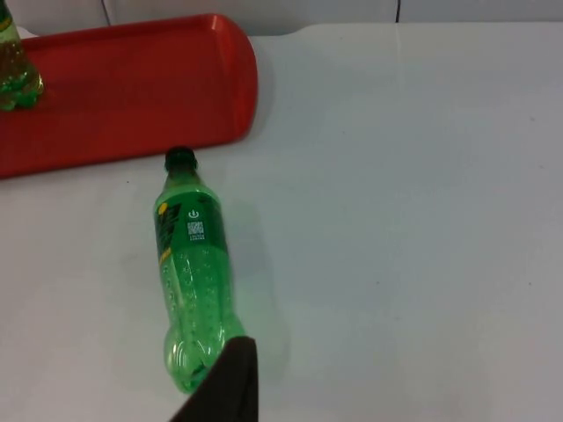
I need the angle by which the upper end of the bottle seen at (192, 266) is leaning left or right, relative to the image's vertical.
5 degrees left

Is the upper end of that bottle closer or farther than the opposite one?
Farther

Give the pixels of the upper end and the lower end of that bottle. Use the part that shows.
(181, 147) and (204, 390)

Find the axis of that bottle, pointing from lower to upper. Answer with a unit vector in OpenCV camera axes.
[-0.18, -0.78, 0.60]

